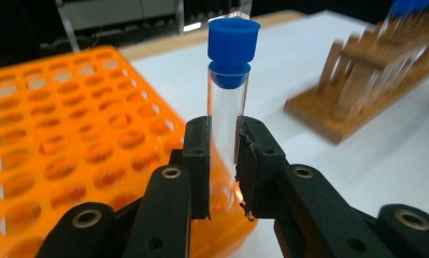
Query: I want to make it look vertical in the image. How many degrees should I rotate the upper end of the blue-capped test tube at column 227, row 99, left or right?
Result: turn it 4 deg left
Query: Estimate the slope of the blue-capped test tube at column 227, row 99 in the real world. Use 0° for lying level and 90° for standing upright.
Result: 86 deg
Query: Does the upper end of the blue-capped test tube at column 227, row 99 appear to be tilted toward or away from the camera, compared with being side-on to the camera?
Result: toward
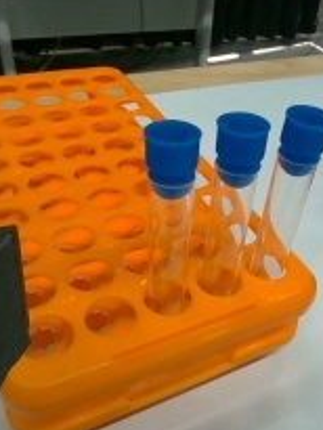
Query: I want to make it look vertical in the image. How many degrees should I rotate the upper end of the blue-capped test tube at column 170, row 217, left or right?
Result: turn it 3 deg left
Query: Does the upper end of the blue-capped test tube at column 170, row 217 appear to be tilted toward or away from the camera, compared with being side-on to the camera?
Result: toward
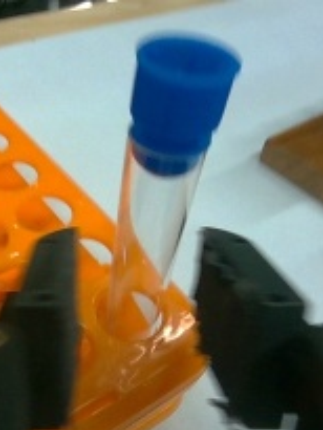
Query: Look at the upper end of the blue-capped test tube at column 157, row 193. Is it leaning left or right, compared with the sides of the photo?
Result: right
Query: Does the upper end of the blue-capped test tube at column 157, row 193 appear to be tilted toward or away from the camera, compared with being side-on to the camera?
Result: toward
